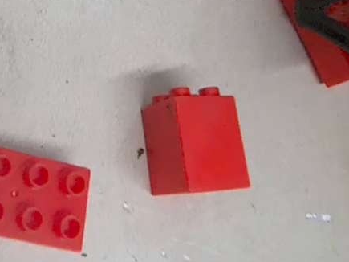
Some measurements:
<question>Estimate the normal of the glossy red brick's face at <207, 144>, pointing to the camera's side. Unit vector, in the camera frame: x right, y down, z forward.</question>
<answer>(0.50, -0.16, -0.85)</answer>
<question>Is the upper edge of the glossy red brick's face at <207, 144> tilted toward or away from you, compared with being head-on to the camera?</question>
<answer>away from me</answer>
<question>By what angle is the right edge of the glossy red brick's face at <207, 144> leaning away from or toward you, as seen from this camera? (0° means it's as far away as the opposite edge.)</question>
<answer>33° away from me</answer>
